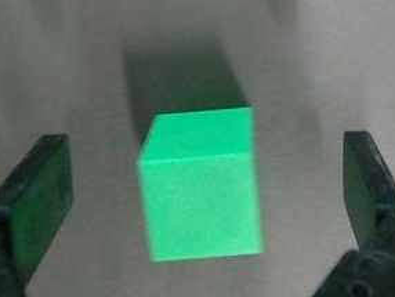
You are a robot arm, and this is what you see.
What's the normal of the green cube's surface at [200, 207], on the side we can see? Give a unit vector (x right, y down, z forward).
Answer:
(-0.09, 0.44, -0.89)
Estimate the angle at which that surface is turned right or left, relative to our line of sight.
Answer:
6 degrees left.
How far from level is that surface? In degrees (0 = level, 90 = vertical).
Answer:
2 degrees.
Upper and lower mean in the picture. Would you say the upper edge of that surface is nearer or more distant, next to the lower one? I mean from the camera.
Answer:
Nearer.
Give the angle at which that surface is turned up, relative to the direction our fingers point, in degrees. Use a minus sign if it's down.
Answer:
-3
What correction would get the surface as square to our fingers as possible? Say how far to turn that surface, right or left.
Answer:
Turn it 1 degree right.
